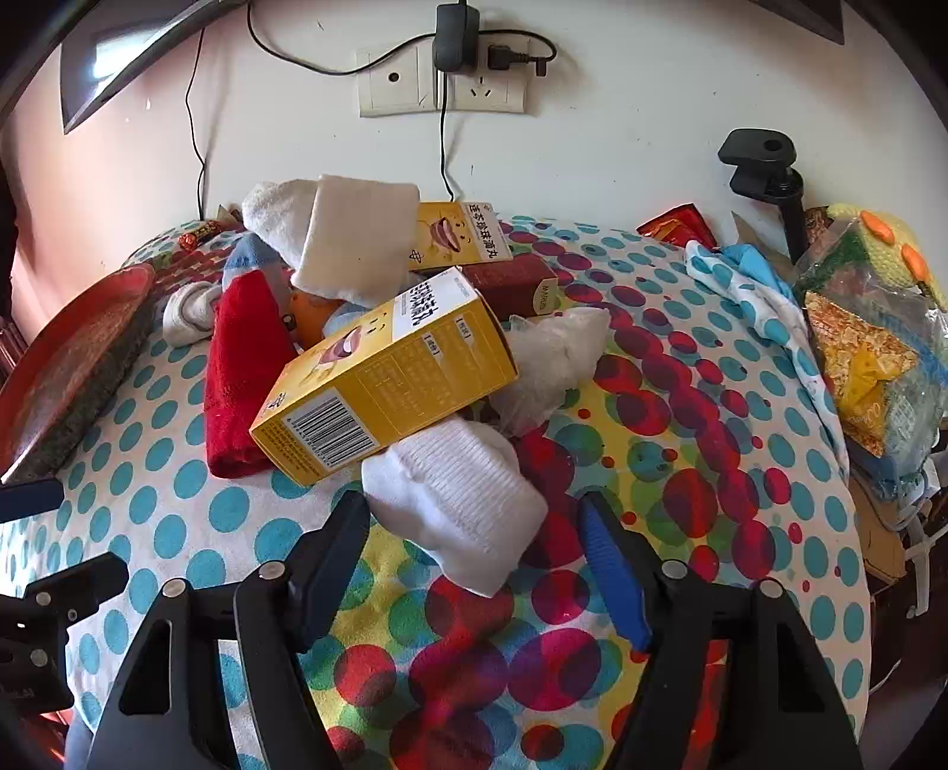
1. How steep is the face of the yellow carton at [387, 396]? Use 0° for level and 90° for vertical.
71 degrees
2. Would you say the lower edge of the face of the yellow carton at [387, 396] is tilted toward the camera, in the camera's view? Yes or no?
no
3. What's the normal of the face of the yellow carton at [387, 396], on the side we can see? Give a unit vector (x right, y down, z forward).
x=0.16, y=0.46, z=-0.87
